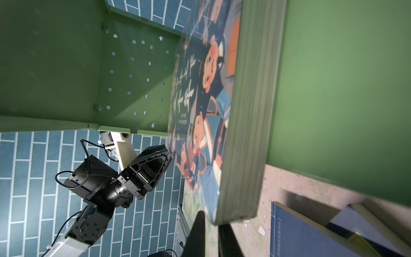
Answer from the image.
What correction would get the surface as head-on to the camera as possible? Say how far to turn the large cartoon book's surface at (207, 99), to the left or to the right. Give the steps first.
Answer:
Normal (right, down, forward): (-0.93, -0.11, -0.36)
Result: turn it to the right by 70 deg
